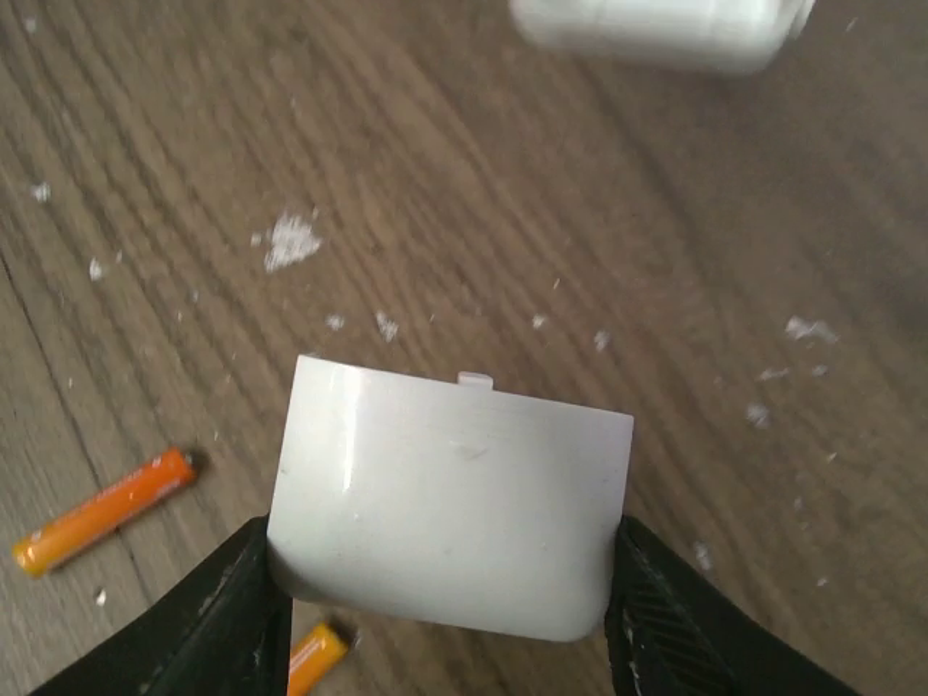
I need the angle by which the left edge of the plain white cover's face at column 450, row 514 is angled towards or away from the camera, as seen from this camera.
Towards by 4 deg.
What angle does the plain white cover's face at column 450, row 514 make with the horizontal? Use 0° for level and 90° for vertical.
16 deg.
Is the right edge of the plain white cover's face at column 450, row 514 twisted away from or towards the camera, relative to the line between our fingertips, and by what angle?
Away by 6 deg.
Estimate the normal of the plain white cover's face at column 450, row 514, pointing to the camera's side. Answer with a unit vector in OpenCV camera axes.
x=0.09, y=-0.09, z=-0.99
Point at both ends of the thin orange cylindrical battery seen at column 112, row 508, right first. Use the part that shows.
column 188, row 459 and column 20, row 566
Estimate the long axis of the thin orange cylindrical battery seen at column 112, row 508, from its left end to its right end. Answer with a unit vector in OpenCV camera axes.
x=0.77, y=-0.53, z=0.36
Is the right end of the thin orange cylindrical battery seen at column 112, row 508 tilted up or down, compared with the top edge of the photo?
Up.
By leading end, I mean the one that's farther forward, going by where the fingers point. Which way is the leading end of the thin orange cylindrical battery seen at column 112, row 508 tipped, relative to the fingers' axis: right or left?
Right.
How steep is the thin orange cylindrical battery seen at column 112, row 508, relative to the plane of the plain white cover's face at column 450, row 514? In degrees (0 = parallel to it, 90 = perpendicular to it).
14 deg.
